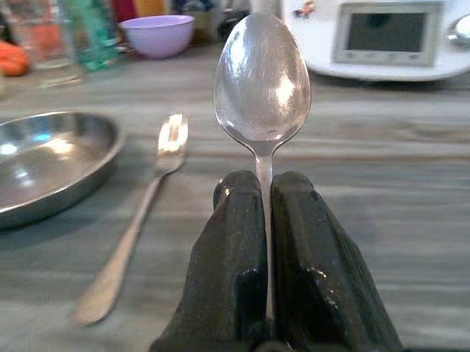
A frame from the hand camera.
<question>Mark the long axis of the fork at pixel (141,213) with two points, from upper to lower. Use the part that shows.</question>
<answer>(187,117) and (86,327)</answer>
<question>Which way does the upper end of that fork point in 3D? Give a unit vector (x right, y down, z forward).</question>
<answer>(0.08, -0.60, 0.80)</answer>
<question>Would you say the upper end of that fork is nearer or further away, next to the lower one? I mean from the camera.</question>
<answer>Further away</answer>
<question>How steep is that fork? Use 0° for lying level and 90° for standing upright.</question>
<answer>1 degree</answer>
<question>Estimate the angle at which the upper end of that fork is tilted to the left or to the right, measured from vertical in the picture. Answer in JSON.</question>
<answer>{"direction": "right", "degrees": 26}</answer>
